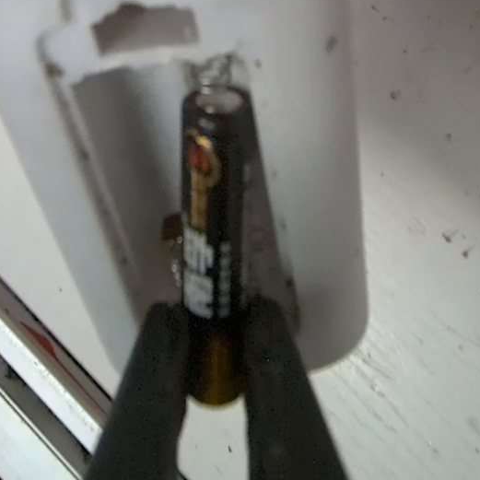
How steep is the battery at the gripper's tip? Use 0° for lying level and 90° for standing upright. 17 deg
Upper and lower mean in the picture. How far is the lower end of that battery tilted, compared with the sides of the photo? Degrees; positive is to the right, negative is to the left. 0
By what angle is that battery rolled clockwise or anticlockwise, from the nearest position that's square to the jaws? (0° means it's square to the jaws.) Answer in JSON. {"direction": "none", "degrees": 0}
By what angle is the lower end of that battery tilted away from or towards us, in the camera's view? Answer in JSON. {"direction": "away", "degrees": 40}
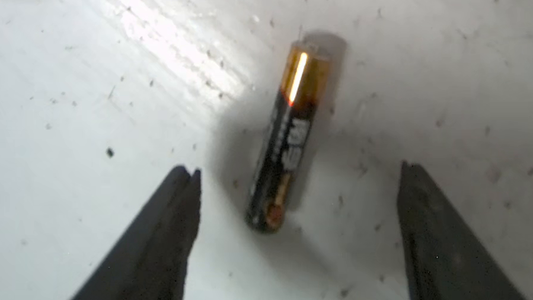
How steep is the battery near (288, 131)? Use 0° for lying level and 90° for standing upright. 1 deg
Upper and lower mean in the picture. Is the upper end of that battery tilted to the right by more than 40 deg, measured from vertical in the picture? no
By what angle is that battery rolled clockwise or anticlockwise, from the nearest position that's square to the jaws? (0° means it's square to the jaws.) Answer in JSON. {"direction": "clockwise", "degrees": 19}
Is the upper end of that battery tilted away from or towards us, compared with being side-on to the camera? towards
